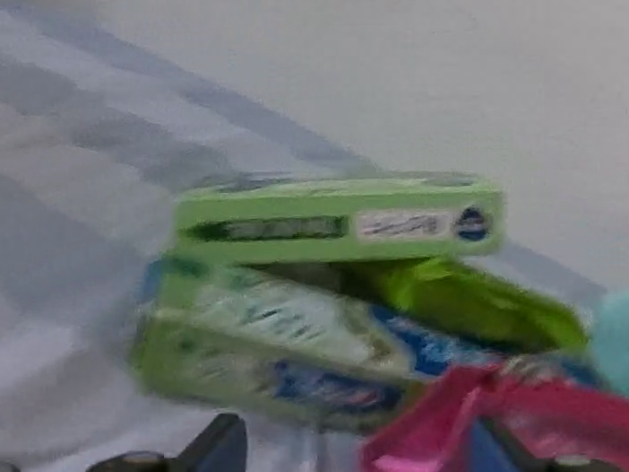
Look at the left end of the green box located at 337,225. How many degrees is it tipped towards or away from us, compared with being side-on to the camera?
2 degrees towards
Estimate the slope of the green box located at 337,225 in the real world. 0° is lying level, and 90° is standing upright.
23 degrees
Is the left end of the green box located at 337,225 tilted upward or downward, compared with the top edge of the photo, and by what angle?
3 degrees down
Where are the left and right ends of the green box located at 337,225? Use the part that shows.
168,237 and 505,217
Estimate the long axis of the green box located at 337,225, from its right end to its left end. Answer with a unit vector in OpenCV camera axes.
(-1.00, 0.06, 0.01)
